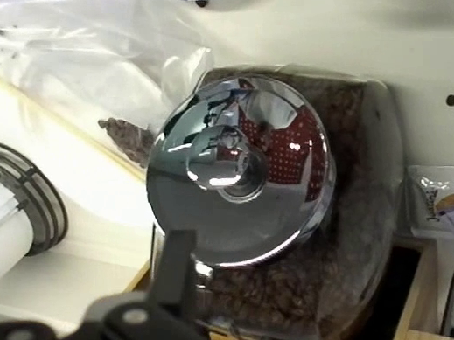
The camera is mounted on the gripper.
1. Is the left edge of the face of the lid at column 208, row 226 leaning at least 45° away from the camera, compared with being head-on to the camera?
No.
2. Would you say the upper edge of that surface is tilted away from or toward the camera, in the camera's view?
Away from the camera.
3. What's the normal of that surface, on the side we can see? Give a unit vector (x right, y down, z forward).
[-0.33, -0.24, -0.91]
